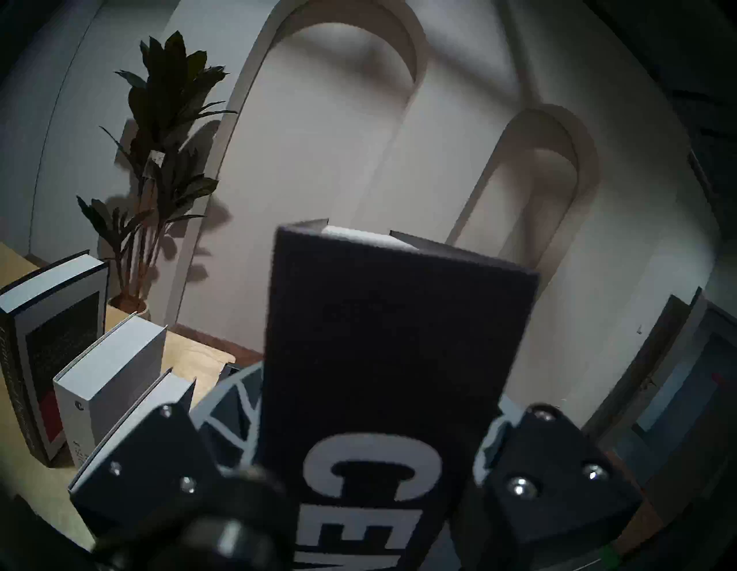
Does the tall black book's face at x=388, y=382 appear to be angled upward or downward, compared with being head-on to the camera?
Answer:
down
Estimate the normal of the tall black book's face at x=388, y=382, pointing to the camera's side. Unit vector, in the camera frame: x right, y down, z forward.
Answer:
x=0.05, y=0.13, z=-0.99
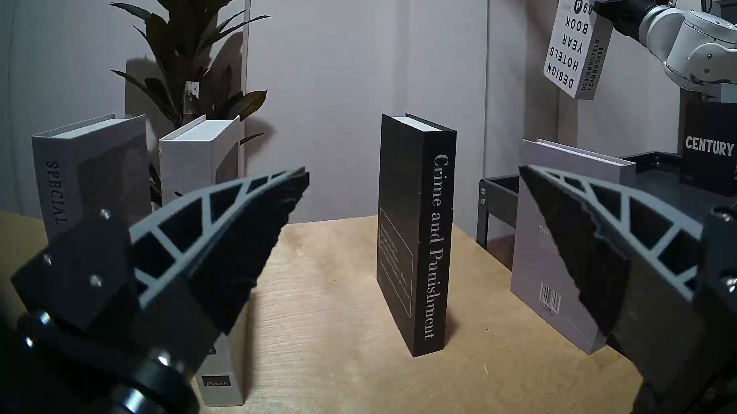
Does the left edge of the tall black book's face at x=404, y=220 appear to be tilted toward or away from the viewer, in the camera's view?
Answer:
away
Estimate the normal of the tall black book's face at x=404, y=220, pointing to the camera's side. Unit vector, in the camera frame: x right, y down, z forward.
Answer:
x=-0.97, y=0.07, z=-0.22
